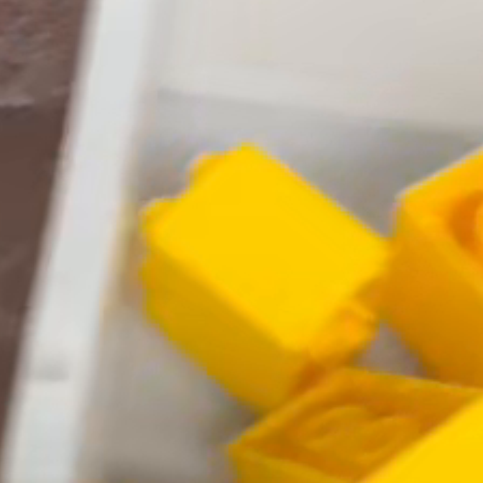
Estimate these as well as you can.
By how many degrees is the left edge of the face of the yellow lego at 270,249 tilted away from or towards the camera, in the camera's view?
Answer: 7° towards the camera
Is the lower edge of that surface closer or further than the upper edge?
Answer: closer
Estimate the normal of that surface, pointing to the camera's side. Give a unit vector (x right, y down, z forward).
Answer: (0.08, -0.55, -0.83)
